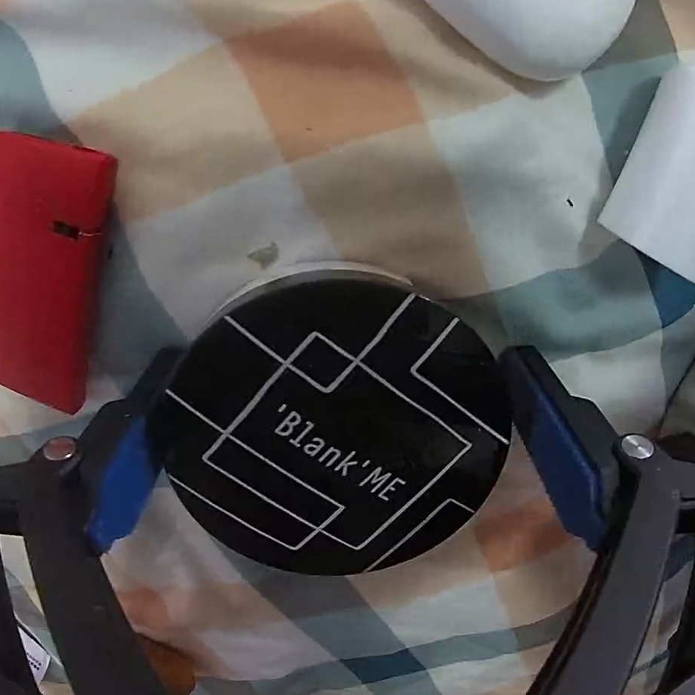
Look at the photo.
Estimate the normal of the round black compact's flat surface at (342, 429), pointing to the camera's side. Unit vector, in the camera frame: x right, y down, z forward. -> [0.07, 0.34, -0.94]
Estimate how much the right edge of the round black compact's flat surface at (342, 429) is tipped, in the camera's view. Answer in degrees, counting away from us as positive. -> 4
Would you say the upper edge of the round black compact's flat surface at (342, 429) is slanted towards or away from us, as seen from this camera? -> towards us
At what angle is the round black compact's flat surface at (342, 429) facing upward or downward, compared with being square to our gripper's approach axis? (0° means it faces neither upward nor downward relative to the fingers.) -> upward by 11 degrees
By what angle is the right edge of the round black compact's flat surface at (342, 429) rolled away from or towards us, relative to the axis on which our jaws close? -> away from us by 3 degrees
